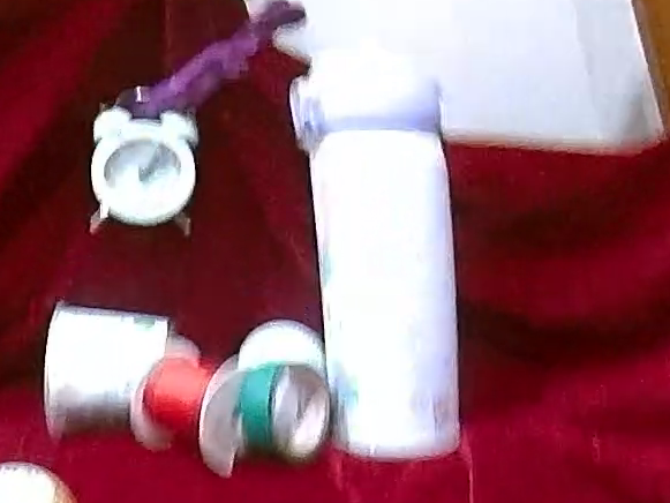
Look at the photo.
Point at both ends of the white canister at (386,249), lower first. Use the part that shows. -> (400,457) and (360,47)
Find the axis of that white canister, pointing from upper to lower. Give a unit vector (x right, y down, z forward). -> [0.08, 1.00, 0.04]
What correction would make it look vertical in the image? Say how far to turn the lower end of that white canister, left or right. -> turn it 6° left
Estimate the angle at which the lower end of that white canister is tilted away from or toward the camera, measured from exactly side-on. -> 2° away
